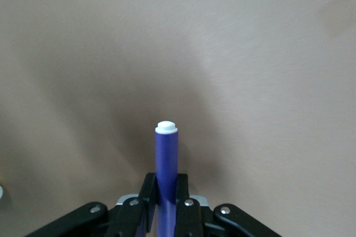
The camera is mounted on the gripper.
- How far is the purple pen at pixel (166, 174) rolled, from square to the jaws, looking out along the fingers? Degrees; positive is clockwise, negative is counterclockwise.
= 3
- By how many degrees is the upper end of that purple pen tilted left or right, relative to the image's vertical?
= Right by 1 degree
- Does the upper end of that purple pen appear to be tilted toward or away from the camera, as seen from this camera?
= Toward
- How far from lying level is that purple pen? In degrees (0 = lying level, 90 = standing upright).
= 3 degrees
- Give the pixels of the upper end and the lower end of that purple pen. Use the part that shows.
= (168, 121) and (165, 236)
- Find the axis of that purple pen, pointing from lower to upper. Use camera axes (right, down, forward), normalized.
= (0.03, -0.99, -0.15)
